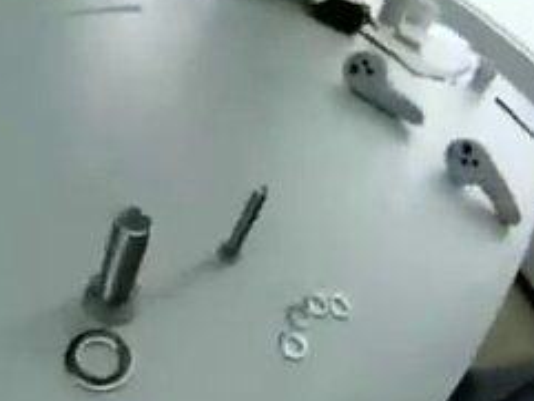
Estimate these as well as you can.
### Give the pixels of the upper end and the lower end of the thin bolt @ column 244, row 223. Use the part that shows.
column 264, row 185 and column 224, row 261

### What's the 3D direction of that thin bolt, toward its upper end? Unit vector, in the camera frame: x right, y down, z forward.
(0.39, -0.69, -0.61)

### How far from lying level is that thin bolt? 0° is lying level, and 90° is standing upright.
88°

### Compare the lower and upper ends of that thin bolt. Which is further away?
lower

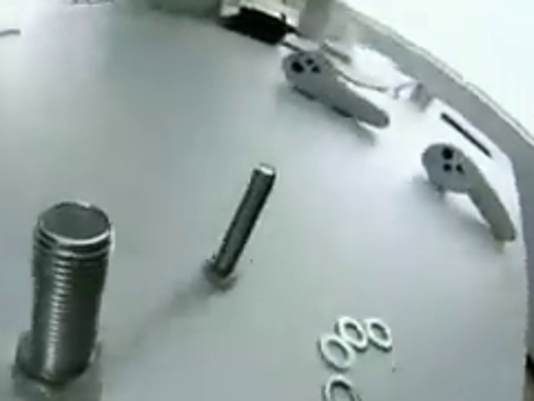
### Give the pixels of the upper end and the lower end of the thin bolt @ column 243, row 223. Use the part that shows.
column 270, row 166 and column 215, row 280

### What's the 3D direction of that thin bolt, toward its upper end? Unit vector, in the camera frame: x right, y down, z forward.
(0.40, -0.77, -0.50)

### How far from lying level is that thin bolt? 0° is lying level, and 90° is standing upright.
87°

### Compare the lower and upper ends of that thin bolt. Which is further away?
lower

